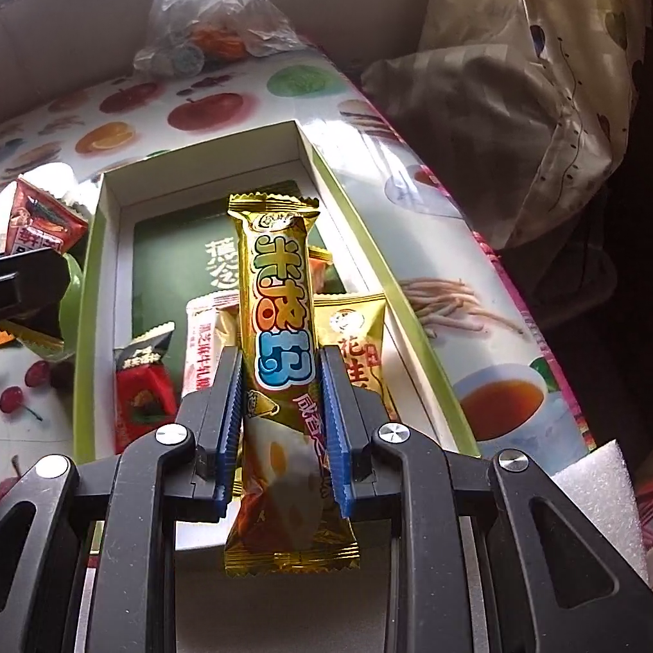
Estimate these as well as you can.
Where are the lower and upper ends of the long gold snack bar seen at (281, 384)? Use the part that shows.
(294, 572) and (269, 193)

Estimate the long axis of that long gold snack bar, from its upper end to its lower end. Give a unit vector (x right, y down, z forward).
x=0.12, y=0.90, z=-0.42

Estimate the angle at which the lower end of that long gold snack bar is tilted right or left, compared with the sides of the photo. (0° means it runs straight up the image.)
4° right.

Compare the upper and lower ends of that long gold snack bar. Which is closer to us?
Lower.

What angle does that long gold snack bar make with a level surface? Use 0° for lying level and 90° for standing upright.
7°.

